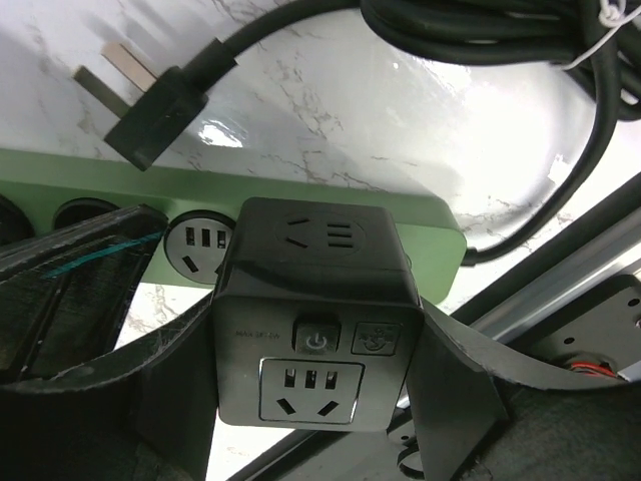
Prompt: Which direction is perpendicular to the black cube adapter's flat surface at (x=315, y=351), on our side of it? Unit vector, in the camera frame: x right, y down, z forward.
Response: [0.03, 0.49, -0.87]

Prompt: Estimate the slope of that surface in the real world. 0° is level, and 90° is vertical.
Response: 7°

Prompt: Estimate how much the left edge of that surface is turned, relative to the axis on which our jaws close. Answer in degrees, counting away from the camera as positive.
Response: -1

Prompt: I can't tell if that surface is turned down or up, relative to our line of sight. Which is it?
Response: down

